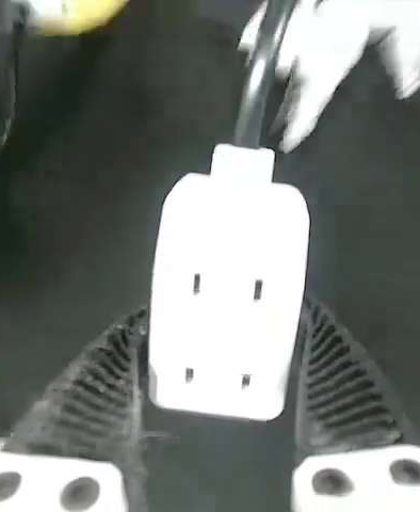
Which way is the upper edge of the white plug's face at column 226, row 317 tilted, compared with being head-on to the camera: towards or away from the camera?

towards

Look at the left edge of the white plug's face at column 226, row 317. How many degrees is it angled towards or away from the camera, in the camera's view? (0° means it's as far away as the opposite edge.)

4° away

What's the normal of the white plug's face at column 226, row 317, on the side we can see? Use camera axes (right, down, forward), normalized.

x=-0.11, y=0.11, z=-0.99

